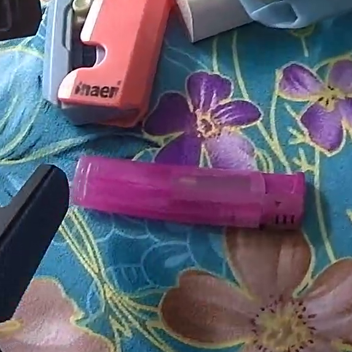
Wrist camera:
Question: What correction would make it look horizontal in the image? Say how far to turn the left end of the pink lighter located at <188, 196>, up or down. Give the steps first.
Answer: Ends: left <72, 177>; right <305, 205>
Result: turn it down by 7 degrees

